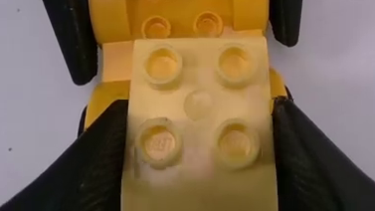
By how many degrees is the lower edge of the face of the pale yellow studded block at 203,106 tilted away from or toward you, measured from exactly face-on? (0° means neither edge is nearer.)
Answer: 2° toward.
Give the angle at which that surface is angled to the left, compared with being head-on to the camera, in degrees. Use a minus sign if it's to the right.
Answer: 2
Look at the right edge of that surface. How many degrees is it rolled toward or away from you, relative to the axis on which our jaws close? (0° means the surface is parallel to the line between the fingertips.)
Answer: 1° toward.
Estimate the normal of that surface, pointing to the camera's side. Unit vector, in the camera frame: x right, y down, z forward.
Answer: x=-0.06, y=-0.05, z=-1.00
